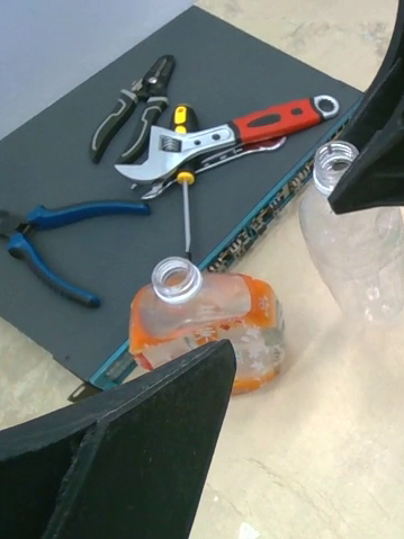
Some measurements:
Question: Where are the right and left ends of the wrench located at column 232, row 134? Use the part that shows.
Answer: column 339, row 103 and column 116, row 168

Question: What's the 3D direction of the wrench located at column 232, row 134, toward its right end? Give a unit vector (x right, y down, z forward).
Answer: [0.92, -0.39, 0.06]

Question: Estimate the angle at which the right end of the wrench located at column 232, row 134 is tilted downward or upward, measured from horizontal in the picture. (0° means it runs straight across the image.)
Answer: 16 deg upward

